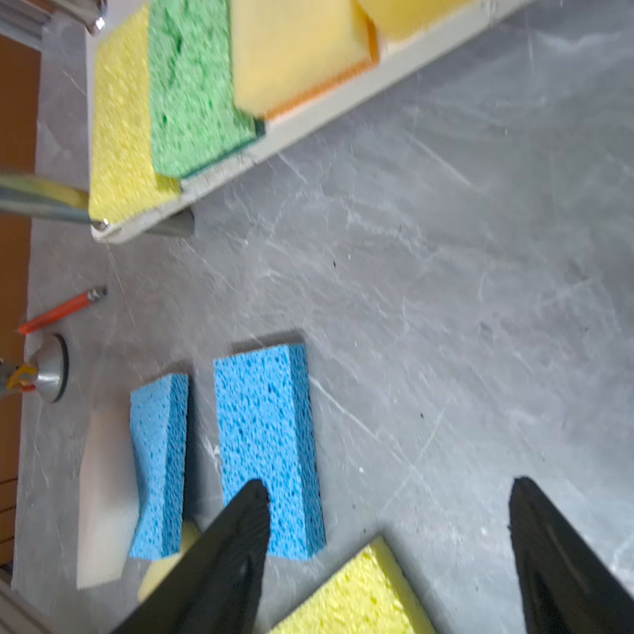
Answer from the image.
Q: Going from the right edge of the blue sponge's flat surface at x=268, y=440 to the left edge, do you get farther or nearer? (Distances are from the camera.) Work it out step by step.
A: Normal (right, down, forward): (-0.66, -0.01, -0.76)
Result: farther
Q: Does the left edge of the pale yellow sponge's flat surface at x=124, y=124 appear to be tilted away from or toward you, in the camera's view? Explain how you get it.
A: Normal (right, down, forward): (-0.65, 0.00, -0.76)
Result: away
